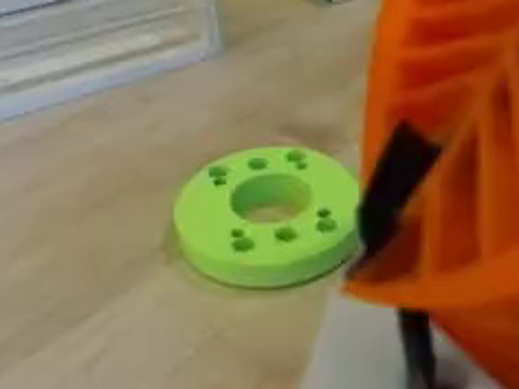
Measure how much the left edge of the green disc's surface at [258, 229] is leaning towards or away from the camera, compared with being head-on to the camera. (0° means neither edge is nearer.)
away by 10 degrees
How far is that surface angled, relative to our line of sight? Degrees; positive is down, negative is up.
-47
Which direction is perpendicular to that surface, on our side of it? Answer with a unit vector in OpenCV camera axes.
x=-0.11, y=-0.75, z=-0.65
